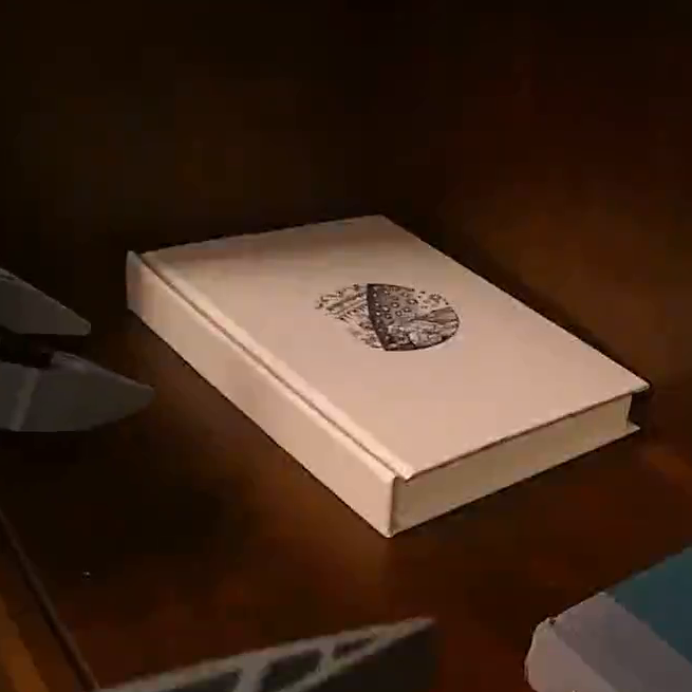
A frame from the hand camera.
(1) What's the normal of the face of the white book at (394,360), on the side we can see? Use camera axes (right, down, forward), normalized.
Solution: (0.05, -0.87, -0.49)
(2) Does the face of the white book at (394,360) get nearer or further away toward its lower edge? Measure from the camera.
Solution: nearer
